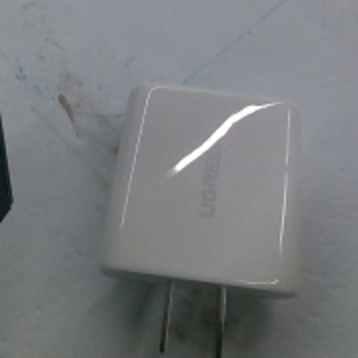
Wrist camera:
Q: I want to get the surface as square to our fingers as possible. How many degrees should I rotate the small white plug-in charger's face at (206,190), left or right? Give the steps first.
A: Normal (right, down, forward): [0.01, -0.32, -0.95]
Fingers: [-0.01, -0.43, 0.90]
Result: 0 deg.
